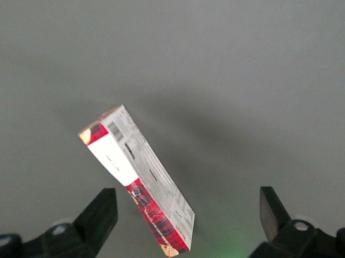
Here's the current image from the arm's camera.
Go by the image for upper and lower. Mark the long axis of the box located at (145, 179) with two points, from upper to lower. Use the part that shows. (101, 115) and (192, 247)
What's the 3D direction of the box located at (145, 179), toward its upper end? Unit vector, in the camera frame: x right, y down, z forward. x=-0.52, y=-0.83, z=-0.20
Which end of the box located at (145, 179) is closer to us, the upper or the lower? Upper.
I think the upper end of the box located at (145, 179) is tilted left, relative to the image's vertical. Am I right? Yes.
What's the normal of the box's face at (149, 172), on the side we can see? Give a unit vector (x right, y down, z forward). x=0.84, y=-0.43, z=-0.32
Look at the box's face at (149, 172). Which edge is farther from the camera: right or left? Right.
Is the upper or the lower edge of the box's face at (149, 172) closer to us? Lower.
